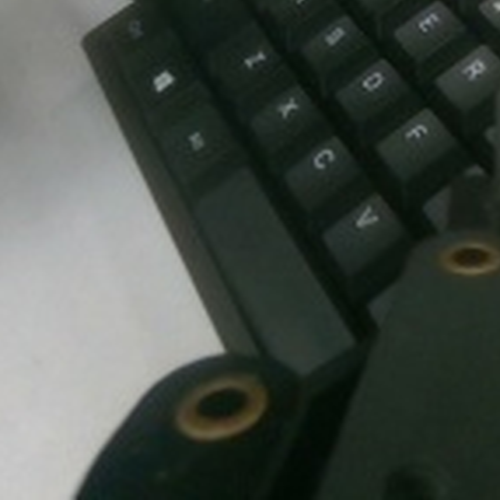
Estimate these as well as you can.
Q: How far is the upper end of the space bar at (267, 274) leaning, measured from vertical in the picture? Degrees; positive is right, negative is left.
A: -32
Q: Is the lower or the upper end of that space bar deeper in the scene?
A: upper
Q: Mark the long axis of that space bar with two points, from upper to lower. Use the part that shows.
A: (213, 186) and (323, 364)
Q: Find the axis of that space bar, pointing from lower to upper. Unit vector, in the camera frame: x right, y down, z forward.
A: (-0.43, -0.69, 0.58)
